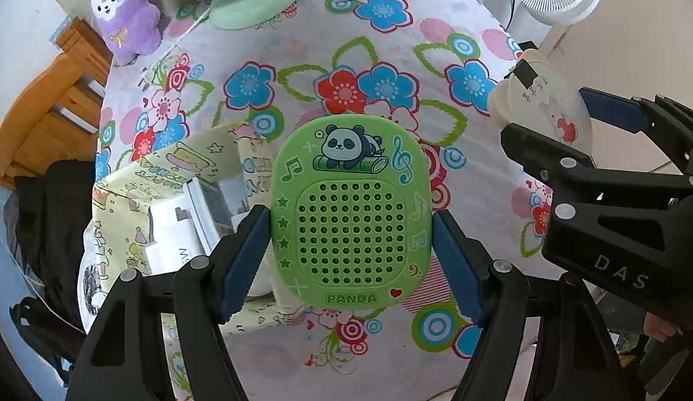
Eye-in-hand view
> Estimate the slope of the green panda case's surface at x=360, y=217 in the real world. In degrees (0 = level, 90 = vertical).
11°
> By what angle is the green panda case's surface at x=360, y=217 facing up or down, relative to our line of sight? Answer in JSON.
{"direction": "down", "degrees": 5}
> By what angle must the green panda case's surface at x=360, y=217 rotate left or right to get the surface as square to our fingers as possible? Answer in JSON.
{"turn": "right", "degrees": 2}
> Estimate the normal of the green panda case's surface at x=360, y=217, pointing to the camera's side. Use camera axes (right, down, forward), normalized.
x=-0.03, y=0.02, z=-1.00
